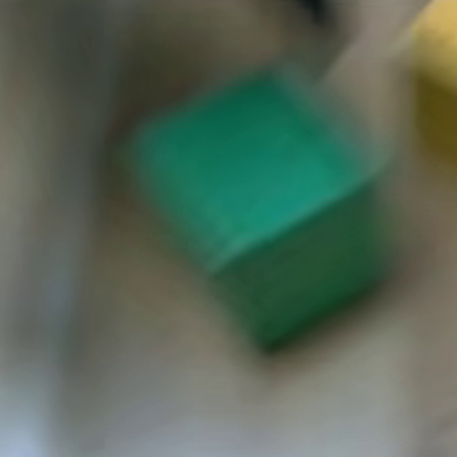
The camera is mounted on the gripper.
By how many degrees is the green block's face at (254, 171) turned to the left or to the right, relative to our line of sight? Left by 11 degrees
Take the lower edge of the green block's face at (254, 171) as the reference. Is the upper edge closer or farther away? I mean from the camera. Farther away
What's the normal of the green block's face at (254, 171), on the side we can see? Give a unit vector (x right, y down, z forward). x=-0.17, y=-0.58, z=-0.79
